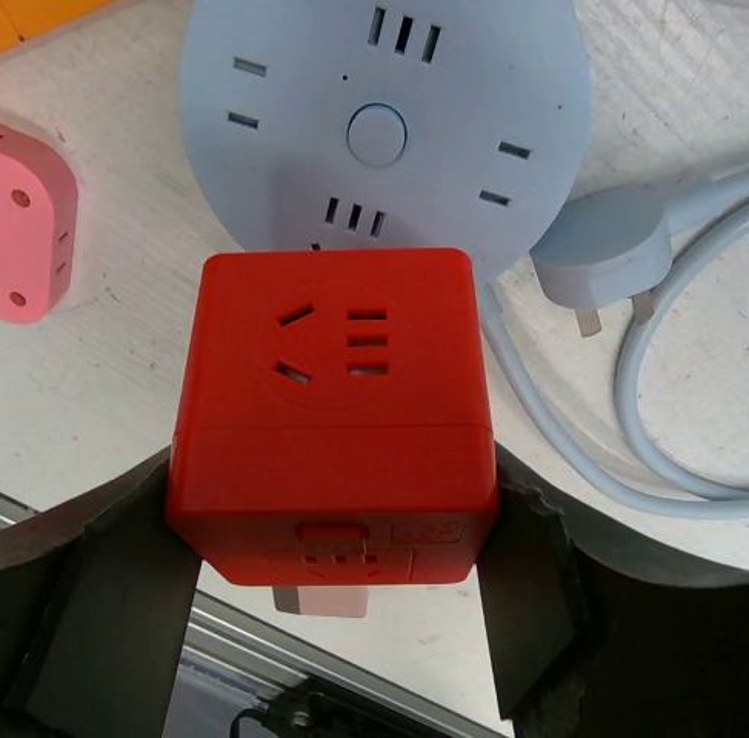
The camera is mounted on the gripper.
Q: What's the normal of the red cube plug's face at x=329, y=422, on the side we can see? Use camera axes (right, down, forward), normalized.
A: x=-0.01, y=-0.51, z=-0.86
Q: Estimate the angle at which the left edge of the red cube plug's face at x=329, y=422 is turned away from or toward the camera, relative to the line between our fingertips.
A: 1° away
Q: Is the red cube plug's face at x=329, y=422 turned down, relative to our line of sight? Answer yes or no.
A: No
